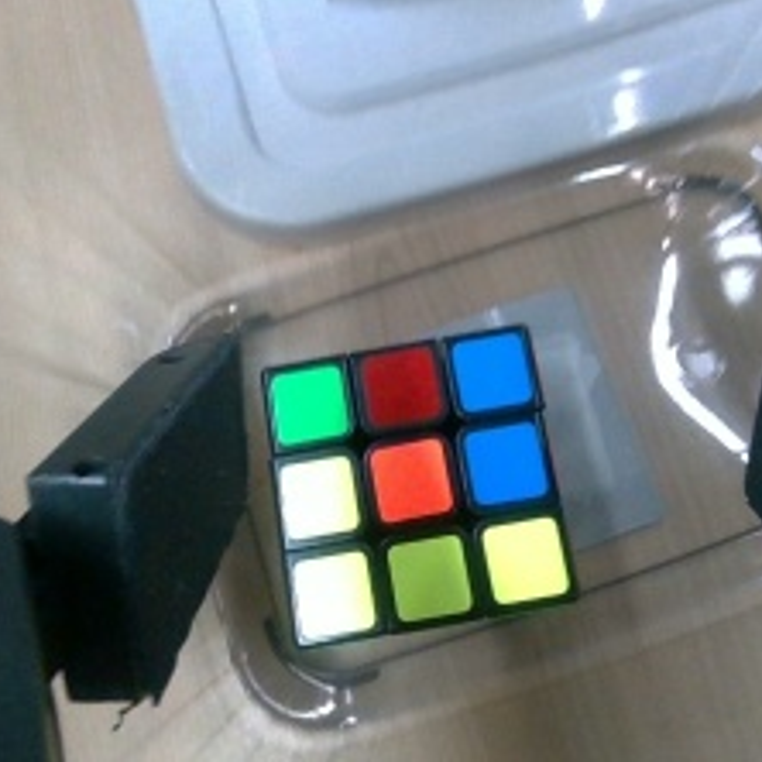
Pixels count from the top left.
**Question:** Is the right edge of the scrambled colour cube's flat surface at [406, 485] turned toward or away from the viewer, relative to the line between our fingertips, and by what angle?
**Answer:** 6 degrees toward

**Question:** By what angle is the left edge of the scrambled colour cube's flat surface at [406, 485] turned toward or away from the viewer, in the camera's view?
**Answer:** 7 degrees away

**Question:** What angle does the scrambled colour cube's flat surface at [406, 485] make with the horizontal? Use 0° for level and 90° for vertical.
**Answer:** 8 degrees

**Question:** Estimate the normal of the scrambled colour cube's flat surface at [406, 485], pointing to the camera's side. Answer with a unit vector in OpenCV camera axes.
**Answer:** [-0.15, -0.26, -0.95]

